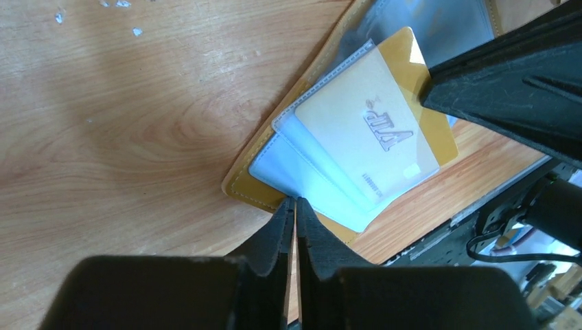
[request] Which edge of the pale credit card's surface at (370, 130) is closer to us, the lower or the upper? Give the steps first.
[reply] Normal (right, down, forward): x=0.19, y=0.59, z=-0.79
Result: upper
